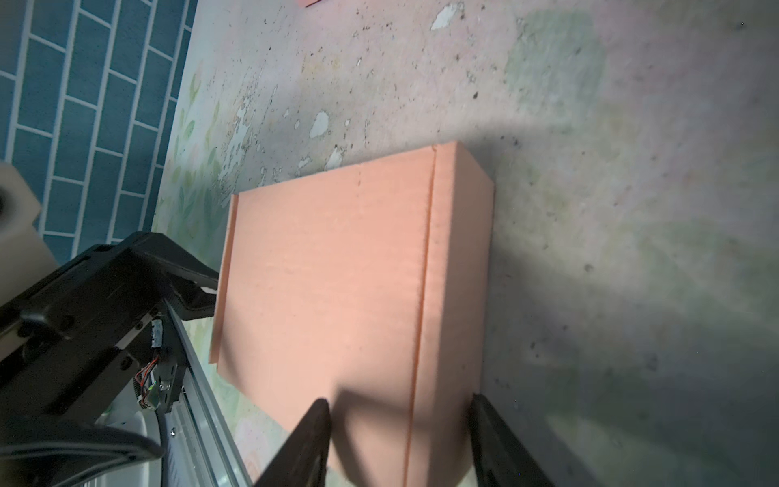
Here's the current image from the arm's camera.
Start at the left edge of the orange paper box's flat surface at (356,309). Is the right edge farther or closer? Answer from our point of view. Closer
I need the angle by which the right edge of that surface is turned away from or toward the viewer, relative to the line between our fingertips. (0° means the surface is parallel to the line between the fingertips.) 38° toward
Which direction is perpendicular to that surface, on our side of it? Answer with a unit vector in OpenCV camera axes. [-0.63, -0.15, -0.76]
